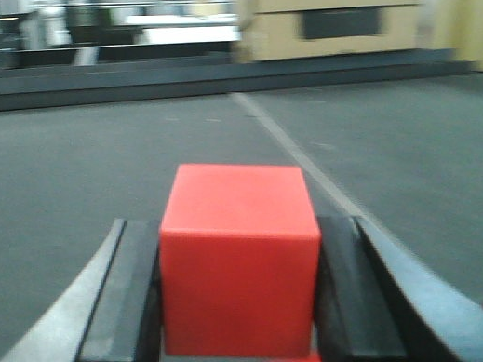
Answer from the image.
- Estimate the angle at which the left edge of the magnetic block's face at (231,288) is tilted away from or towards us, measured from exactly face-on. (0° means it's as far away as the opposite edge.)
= 1 degree away
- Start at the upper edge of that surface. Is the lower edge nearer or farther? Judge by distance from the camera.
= farther
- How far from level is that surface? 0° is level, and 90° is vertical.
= 89 degrees
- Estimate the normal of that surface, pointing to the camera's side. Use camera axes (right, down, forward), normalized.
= x=0.00, y=0.45, z=-0.89
